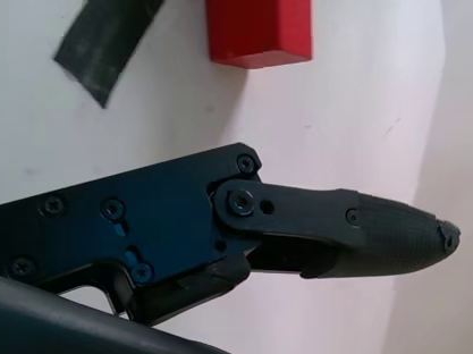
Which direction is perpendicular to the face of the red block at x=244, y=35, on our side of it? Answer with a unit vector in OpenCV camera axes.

[-0.63, 0.13, -0.77]

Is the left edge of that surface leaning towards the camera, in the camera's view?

no

